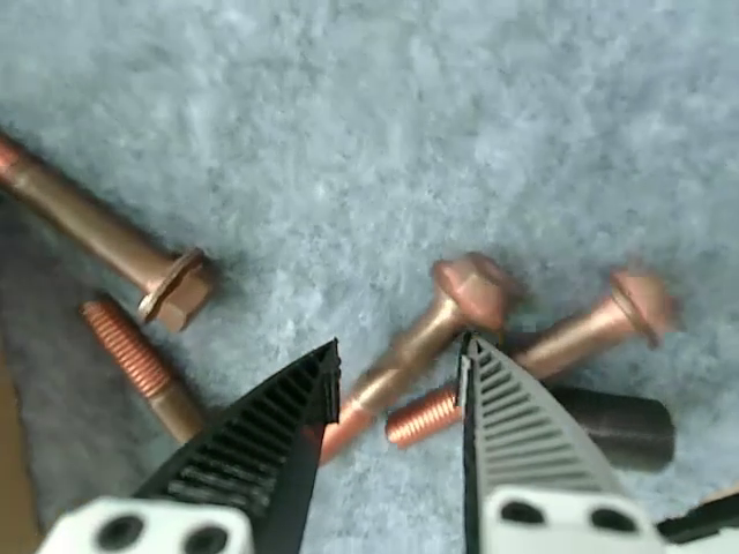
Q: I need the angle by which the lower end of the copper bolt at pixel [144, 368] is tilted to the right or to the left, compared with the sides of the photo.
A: to the right by 38 deg
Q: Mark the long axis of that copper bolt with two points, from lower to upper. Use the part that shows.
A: [195, 434] and [91, 299]
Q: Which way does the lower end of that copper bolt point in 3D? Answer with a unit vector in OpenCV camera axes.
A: x=0.53, y=0.83, z=0.20
